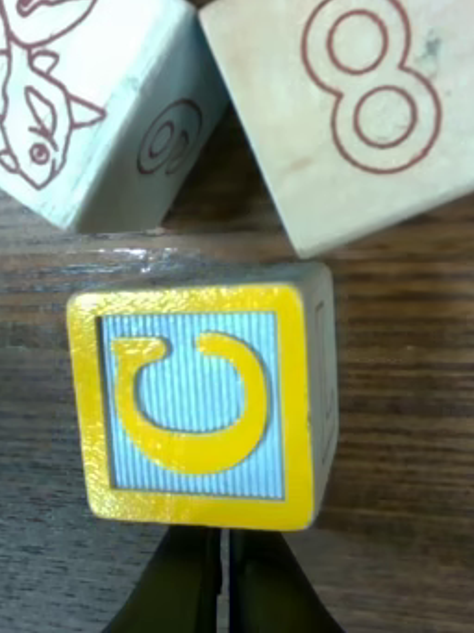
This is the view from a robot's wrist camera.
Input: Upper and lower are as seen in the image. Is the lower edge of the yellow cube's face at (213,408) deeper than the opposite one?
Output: yes
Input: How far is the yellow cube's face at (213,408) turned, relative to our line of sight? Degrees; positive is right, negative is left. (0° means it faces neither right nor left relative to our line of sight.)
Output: -18
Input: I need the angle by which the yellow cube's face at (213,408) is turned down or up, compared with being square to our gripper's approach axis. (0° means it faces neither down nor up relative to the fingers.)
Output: 16 degrees up
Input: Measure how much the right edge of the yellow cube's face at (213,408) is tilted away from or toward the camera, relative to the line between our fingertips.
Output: 16 degrees toward
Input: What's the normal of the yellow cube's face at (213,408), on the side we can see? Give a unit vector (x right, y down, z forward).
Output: (-0.26, 0.17, -0.95)
